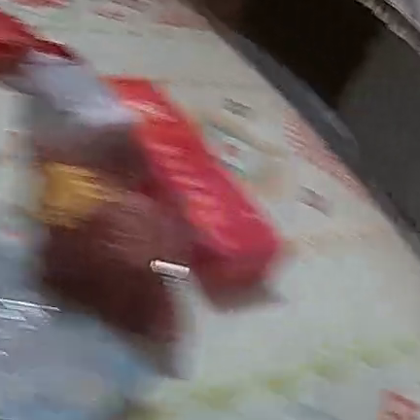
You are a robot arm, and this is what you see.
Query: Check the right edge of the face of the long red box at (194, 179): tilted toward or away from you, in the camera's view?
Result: Away.
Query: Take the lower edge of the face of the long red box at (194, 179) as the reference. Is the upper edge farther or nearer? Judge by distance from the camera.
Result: Farther.
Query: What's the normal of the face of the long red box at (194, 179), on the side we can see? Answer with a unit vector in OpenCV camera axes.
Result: [0.38, -0.72, -0.58]
